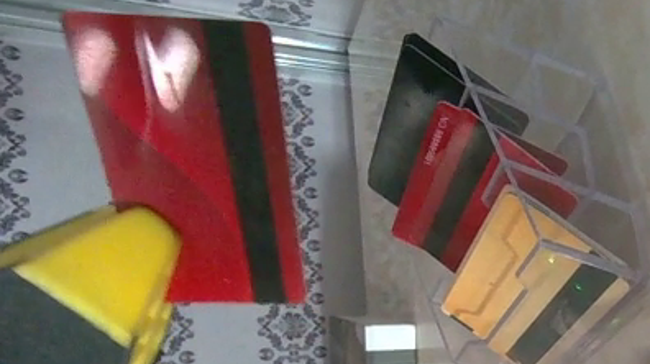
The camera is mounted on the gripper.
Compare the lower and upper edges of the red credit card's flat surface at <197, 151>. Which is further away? The lower edge
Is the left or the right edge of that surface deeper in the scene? The left edge
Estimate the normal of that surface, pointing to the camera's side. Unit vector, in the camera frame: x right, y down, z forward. [-0.13, 0.27, -0.95]
